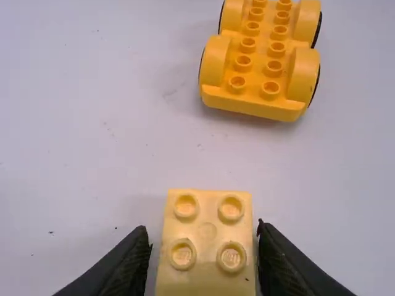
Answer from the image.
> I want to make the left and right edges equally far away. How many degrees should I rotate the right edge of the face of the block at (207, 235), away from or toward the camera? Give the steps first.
Normal (right, down, forward): (-0.03, -0.47, -0.88)
Result: 0°.
